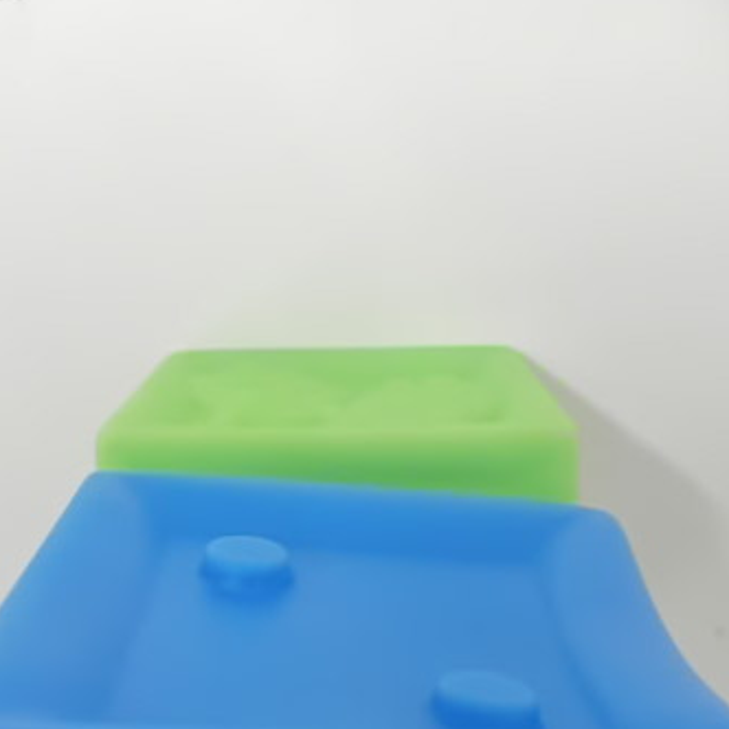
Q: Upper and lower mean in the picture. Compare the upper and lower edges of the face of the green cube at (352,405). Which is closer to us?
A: lower
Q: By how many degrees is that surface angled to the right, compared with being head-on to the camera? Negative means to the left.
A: 0
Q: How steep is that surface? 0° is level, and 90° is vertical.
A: 90 degrees
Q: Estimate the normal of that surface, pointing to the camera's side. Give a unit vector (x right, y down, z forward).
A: x=0.00, y=-0.98, z=-0.18
